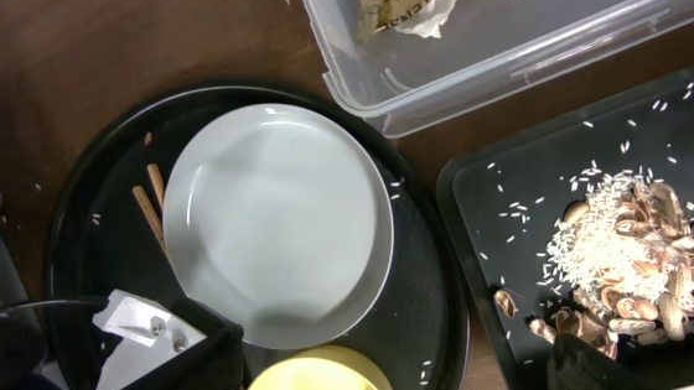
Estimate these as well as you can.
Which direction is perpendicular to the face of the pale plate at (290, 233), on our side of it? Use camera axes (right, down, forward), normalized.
(-0.29, 0.09, -0.95)

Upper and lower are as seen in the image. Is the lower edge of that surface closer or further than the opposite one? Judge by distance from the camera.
Further

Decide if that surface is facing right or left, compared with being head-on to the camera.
Left

